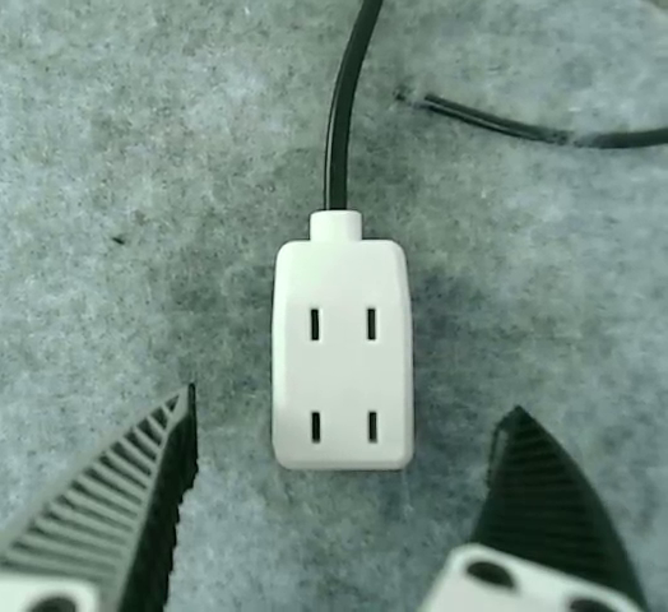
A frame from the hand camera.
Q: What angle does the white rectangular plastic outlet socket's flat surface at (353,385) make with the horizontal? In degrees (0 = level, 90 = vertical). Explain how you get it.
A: Normal (right, down, forward): [0.05, -0.09, -0.99]
Up: [0.09, -0.01, -1.00]
Result: 5°.
